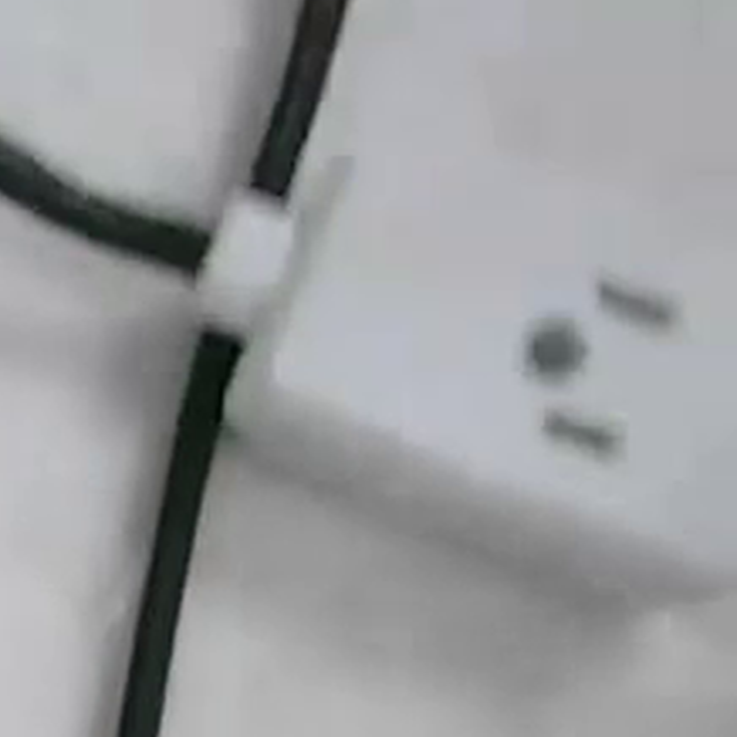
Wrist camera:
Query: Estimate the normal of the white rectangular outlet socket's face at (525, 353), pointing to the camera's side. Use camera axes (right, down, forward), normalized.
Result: x=0.33, y=-0.14, z=-0.93
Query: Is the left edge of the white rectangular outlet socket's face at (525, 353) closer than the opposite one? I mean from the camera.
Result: yes
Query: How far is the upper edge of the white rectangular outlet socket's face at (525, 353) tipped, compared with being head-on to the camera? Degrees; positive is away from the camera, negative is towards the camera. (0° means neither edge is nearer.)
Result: 9
